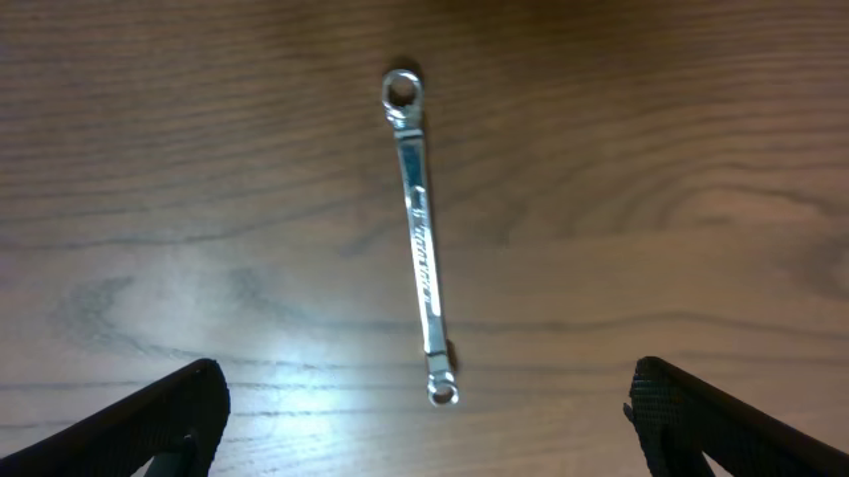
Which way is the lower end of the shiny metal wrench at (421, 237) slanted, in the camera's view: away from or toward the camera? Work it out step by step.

Ends: lower (443, 404); upper (399, 70)
Axis, upper to lower (right, down, forward): x=0.12, y=0.95, z=0.28
Result: Away

